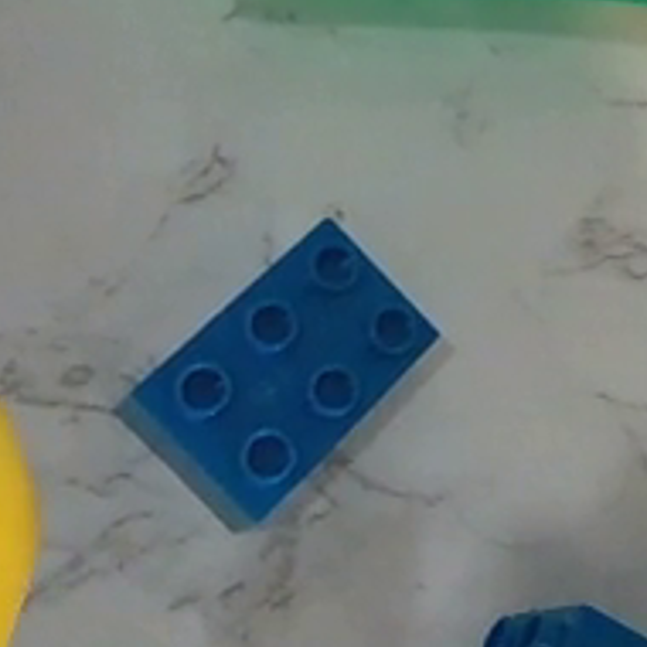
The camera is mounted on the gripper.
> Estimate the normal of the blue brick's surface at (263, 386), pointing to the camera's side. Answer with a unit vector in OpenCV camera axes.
(0.30, -0.17, -0.94)
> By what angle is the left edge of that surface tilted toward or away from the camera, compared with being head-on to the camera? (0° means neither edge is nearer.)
Toward by 15°
